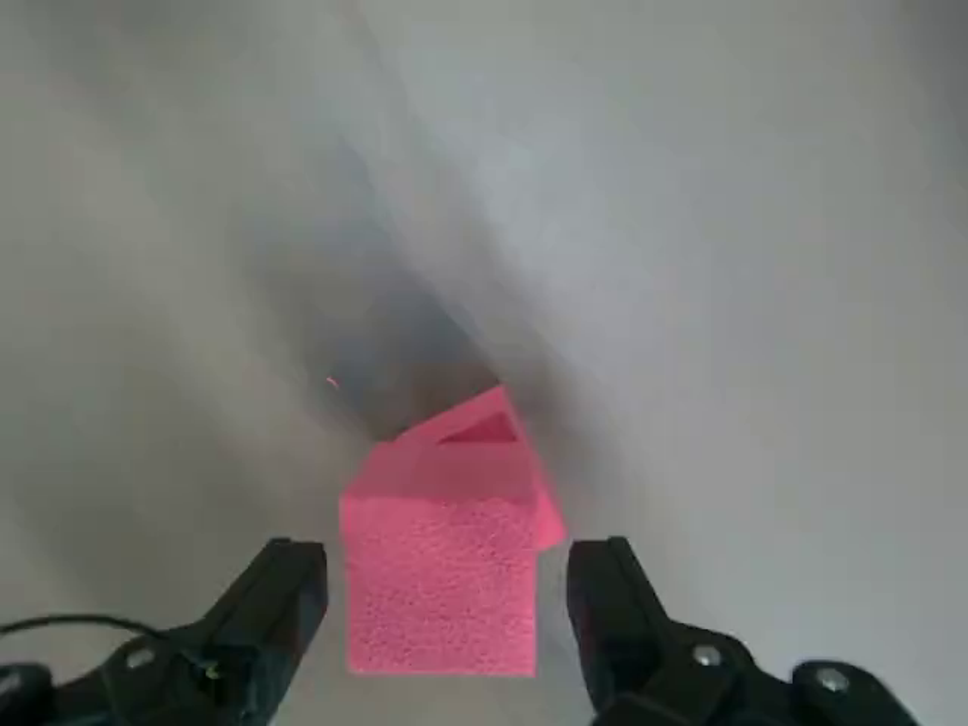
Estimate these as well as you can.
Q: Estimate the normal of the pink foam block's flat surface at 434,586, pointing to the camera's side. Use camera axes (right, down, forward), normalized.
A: (-0.03, 0.11, -0.99)
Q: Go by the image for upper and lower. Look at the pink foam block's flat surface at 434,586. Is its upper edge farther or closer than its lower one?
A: Closer
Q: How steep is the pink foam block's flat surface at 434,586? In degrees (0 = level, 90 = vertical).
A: 2°
